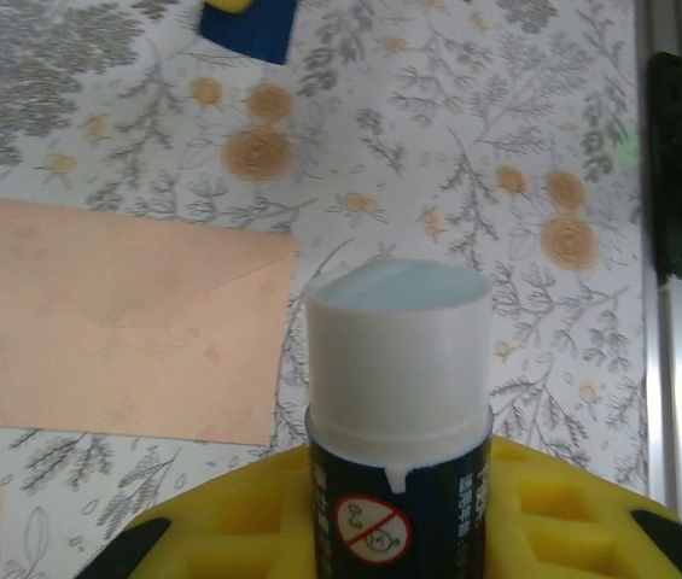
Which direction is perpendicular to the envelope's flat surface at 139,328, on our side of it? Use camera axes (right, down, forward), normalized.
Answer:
x=0.09, y=-0.37, z=-0.93
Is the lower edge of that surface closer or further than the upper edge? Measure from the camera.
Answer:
Closer
